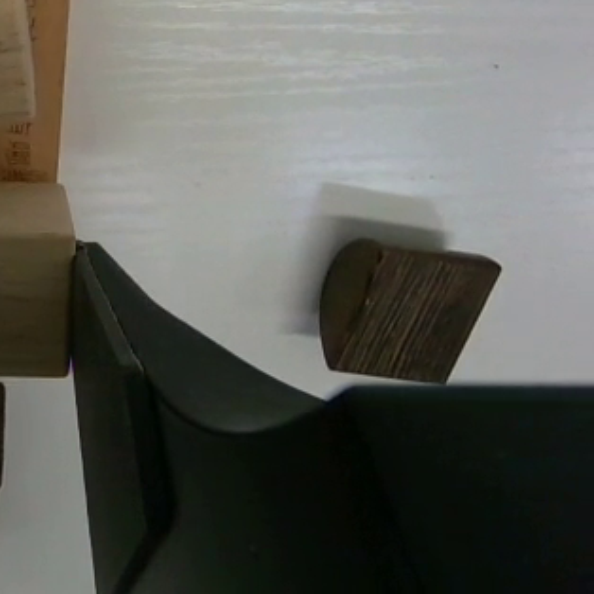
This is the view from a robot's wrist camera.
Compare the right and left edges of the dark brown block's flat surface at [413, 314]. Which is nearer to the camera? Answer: the left edge
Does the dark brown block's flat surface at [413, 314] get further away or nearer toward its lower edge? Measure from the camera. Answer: further away
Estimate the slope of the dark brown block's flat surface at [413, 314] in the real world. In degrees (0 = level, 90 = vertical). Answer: 1°
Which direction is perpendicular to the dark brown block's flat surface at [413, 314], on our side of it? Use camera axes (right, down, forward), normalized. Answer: [0.30, 0.54, -0.79]
